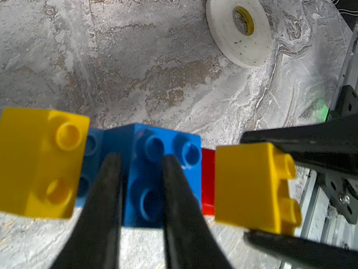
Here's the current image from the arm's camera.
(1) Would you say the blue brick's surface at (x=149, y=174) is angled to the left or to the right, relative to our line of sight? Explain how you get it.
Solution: Normal (right, down, forward): [0.49, -0.13, -0.86]
Result: right
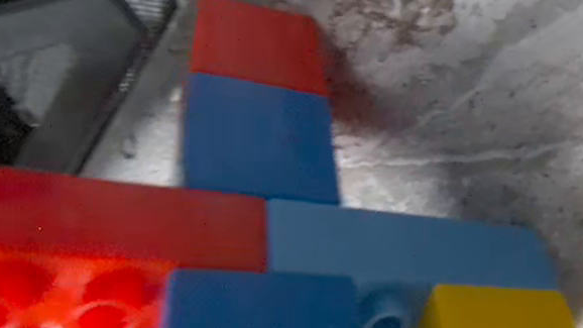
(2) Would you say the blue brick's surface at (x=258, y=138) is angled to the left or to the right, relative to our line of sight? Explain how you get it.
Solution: Normal (right, down, forward): [0.16, -0.75, -0.65]
Result: right
